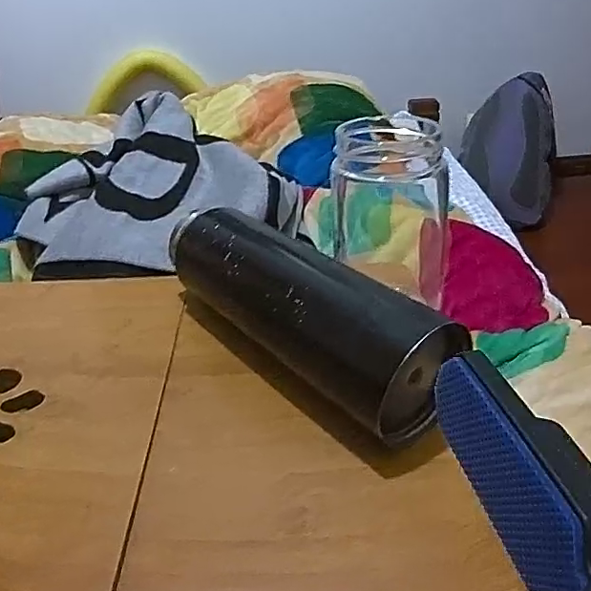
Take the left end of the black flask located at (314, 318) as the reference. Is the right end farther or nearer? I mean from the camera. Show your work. Ends: right (449, 406); left (178, 227)
Axis, left to right (right, down, forward): [0.62, 0.40, -0.68]
Result: nearer
